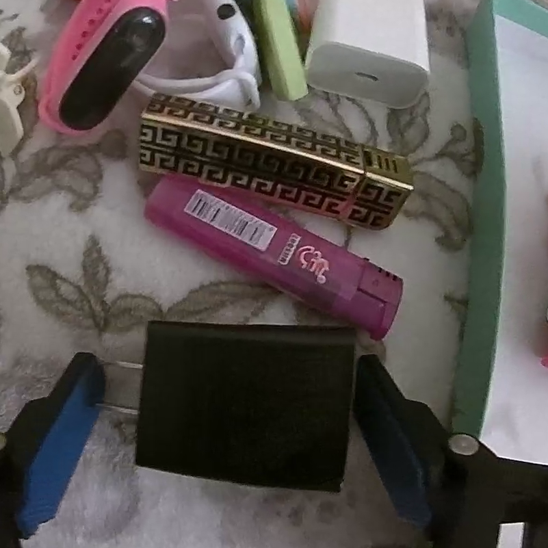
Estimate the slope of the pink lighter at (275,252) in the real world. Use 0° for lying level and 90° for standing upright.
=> 1 degree
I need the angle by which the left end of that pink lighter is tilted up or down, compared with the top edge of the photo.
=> up by 27 degrees
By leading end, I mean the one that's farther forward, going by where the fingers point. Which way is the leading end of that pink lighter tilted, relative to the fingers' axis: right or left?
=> left
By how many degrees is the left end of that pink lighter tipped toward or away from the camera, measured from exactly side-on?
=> away by 3 degrees
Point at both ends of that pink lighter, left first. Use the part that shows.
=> (152,189) and (397,316)
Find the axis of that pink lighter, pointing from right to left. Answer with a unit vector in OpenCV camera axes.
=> [-0.89, -0.46, 0.03]
